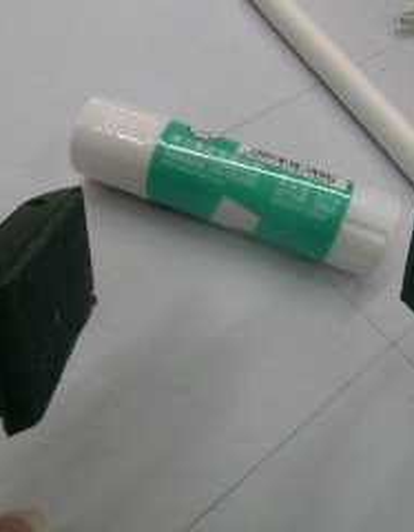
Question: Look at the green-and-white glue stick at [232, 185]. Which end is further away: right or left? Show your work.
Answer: Ends: right [390, 242]; left [73, 129]
Axis, left to right (right, down, forward): [0.93, 0.35, -0.14]
Result: Left

